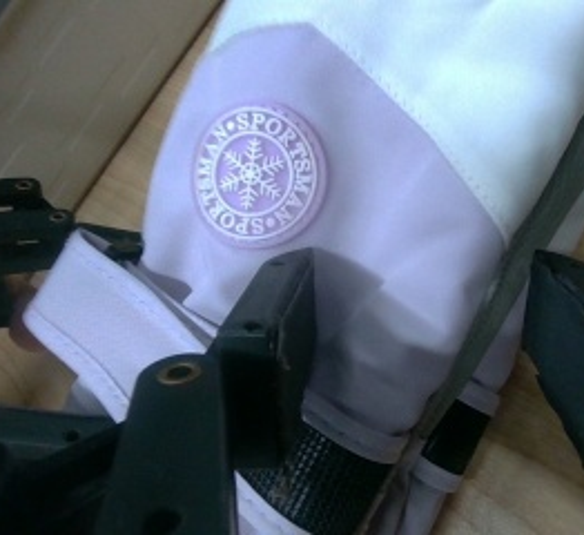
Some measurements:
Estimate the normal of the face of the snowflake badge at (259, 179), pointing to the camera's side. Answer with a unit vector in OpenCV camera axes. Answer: (-0.38, -0.08, -0.92)
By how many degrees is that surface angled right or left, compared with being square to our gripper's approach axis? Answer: 14 degrees left
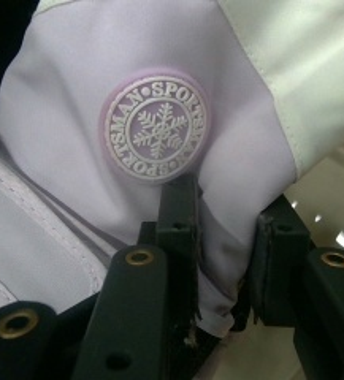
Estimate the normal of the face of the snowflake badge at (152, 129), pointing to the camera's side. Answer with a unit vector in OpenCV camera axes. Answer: (0.15, 0.43, -0.89)
